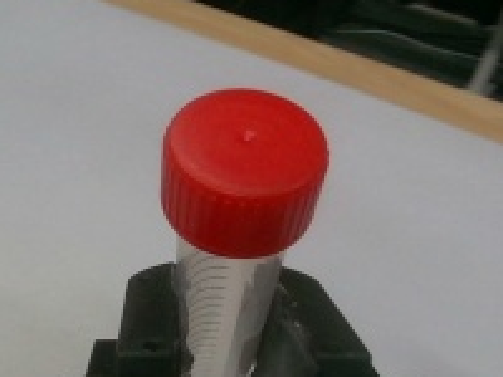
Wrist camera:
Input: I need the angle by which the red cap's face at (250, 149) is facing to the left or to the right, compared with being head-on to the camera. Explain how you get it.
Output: Normal (right, down, forward): (0.07, -0.67, -0.74)
Result: 5° right
